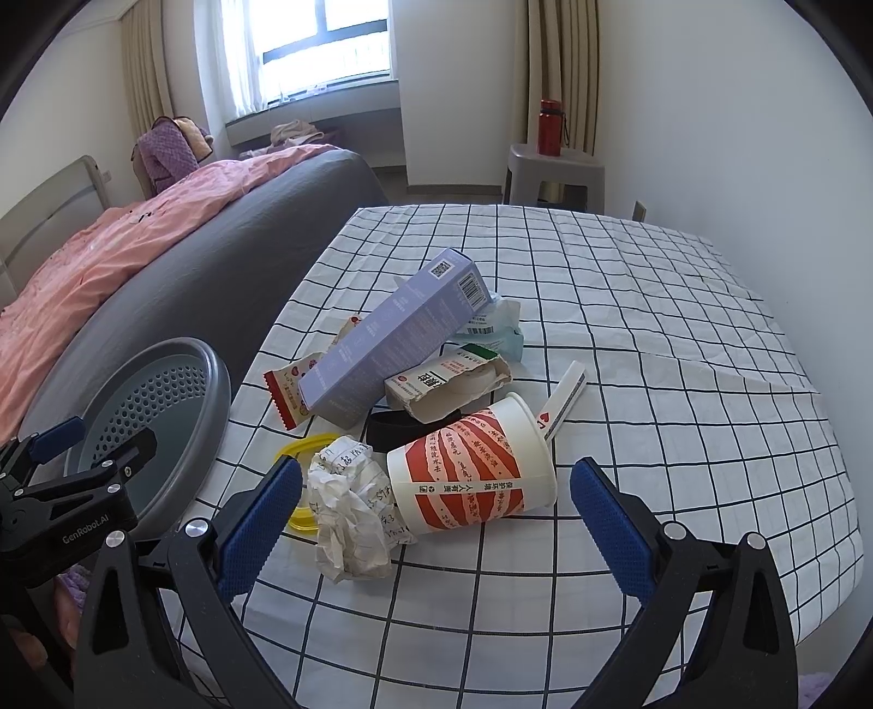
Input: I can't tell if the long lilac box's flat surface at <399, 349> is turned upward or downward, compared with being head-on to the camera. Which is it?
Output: Down.
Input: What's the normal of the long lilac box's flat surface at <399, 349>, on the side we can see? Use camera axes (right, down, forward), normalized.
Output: x=0.51, y=0.55, z=-0.66
